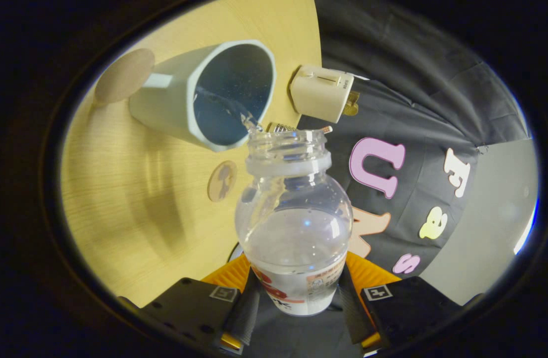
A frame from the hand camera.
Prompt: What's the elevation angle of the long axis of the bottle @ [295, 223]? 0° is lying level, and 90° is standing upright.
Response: 24°

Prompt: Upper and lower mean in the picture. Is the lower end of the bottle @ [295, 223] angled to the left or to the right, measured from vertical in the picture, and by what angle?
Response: 7° right

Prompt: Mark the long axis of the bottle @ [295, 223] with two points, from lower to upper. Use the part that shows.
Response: [309, 315] and [285, 128]

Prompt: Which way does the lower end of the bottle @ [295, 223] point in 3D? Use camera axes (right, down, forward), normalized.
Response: [0.09, 1.00, 0.01]

